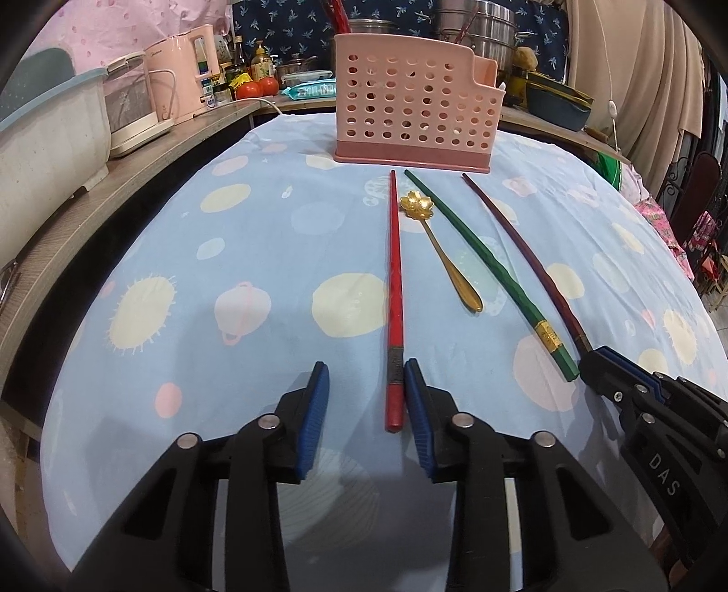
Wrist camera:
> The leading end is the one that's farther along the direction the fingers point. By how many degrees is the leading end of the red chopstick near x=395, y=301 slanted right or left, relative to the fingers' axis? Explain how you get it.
Ends: upper x=392, y=170; lower x=393, y=432
Axis, lower to upper (right, down, forward): (0.07, -0.75, 0.65)
Fingers: (-0.01, -0.27, 0.96)
Result: 5 degrees right.
